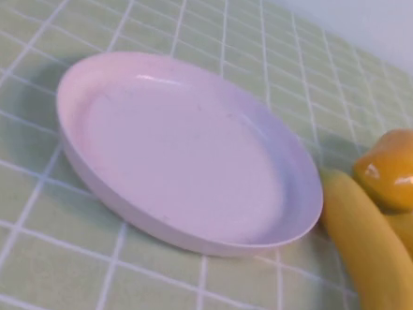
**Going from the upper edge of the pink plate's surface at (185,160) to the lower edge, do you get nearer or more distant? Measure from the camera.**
nearer

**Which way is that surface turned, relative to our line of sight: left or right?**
right

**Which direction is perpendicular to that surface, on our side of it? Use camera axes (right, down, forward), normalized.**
x=0.42, y=-0.73, z=-0.54

